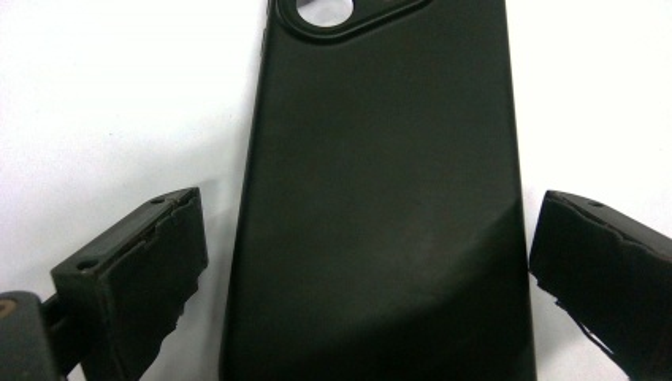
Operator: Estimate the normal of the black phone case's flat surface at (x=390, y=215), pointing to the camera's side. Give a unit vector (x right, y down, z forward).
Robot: [-0.01, -0.22, -0.98]
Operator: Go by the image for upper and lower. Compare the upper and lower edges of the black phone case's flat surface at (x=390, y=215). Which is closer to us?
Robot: lower
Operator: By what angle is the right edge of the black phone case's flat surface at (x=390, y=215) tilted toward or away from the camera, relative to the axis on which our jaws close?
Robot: 0°
